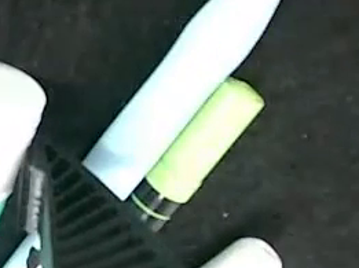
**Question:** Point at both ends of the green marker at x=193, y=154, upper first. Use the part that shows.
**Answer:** x=250, y=86 and x=138, y=219

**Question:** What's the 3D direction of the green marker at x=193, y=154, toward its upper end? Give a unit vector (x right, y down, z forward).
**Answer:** (0.59, -0.76, -0.27)

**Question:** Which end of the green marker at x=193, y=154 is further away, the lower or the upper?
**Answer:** The lower end

